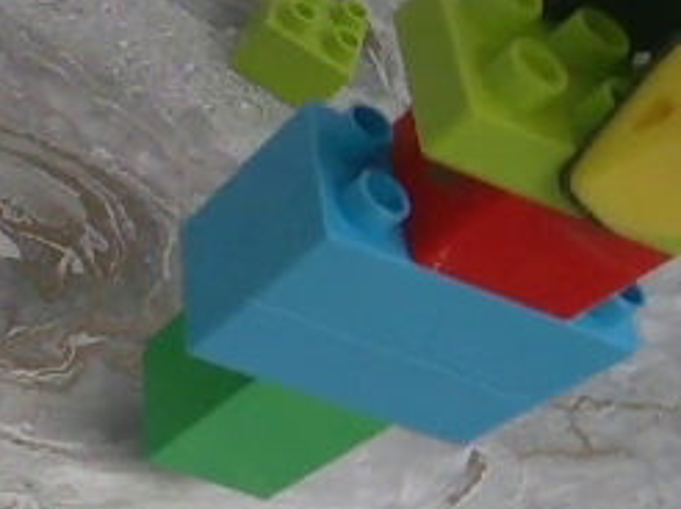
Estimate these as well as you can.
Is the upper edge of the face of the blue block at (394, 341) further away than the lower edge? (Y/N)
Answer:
N
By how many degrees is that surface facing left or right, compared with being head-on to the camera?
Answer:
Right by 6 degrees.
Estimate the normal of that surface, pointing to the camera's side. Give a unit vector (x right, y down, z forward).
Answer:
[0.05, 0.74, -0.67]
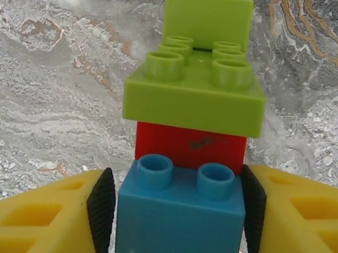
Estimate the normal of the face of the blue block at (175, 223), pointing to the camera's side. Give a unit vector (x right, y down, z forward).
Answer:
[-0.10, 0.38, -0.92]
